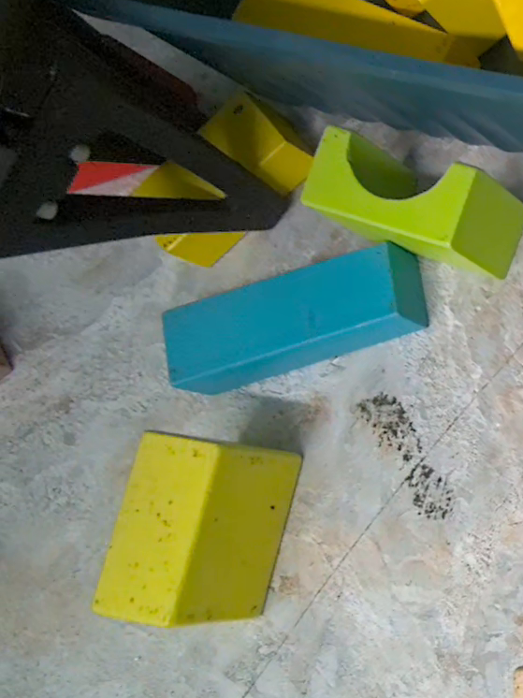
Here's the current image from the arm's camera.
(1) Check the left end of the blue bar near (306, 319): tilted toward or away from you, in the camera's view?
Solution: away
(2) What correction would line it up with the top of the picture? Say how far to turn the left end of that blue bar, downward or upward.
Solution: turn it up by 18°
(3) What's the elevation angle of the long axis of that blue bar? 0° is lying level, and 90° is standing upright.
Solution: 0°
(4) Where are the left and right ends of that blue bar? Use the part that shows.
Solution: (157, 366) and (428, 280)
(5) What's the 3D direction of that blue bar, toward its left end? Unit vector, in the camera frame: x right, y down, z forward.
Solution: x=-0.70, y=0.33, z=0.63
